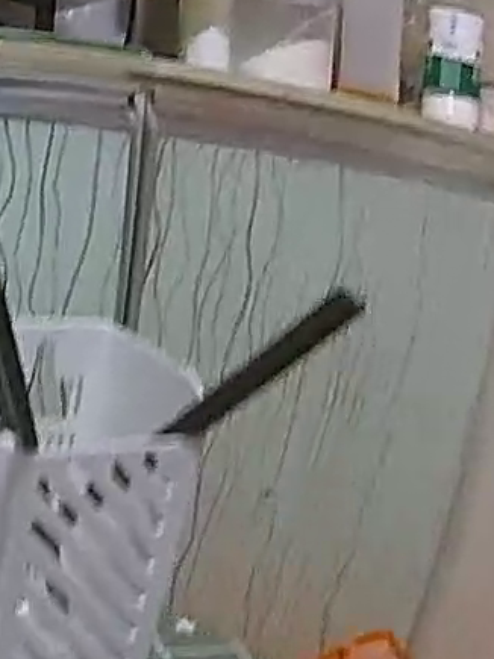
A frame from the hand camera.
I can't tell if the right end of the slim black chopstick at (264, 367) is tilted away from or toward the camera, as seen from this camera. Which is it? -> Toward.
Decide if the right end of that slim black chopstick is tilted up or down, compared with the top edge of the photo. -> Up.
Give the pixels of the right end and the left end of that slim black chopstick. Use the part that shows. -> (358, 294) and (168, 440)
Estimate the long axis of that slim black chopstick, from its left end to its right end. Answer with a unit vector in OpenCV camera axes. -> (0.76, -0.60, -0.26)
